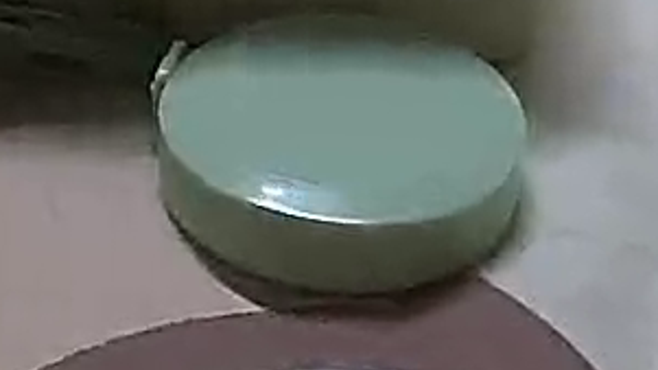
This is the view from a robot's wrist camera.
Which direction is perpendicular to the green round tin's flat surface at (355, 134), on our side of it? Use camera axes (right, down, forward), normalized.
[0.05, -0.77, -0.64]
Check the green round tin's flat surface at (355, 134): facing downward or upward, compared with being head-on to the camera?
Up.
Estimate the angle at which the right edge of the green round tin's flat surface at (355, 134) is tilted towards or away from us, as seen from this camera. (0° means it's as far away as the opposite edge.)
6° away.
